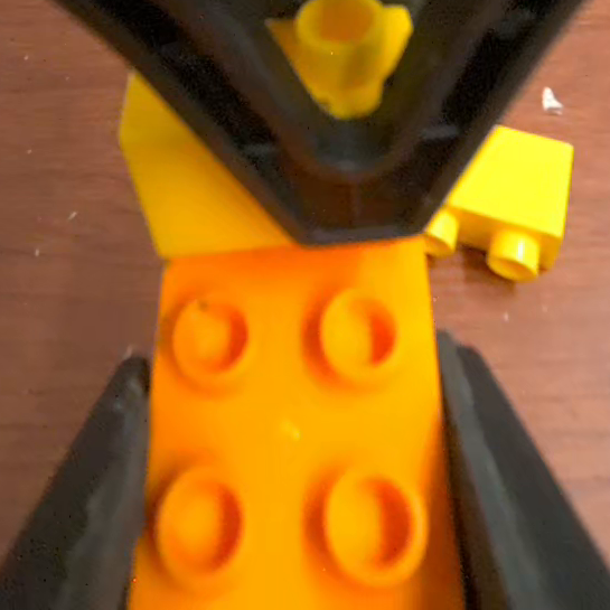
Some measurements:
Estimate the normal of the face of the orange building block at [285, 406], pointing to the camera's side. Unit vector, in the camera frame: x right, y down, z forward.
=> x=-0.08, y=-0.31, z=-0.95
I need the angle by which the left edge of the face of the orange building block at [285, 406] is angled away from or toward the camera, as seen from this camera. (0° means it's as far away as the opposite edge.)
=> away from the camera by 6 deg
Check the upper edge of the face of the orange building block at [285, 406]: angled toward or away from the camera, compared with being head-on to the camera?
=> away from the camera
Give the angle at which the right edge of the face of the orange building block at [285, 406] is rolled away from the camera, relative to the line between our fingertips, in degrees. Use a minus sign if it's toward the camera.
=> -4
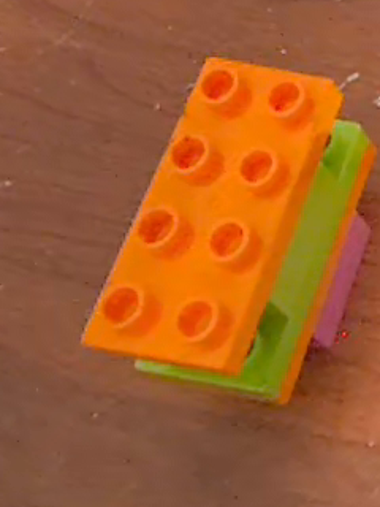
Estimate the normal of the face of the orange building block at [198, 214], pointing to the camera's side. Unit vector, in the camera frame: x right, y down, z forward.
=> x=-0.28, y=-0.25, z=-0.93
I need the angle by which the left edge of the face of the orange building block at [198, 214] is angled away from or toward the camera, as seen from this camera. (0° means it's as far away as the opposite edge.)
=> away from the camera by 16 deg
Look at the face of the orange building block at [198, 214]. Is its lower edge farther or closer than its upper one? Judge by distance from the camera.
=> closer
